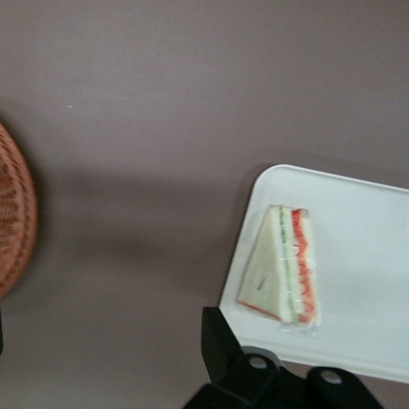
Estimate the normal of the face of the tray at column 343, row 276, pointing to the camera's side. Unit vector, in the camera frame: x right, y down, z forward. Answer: [0.20, 0.23, -0.95]
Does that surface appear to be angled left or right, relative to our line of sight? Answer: right
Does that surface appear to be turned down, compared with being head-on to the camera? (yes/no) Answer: yes
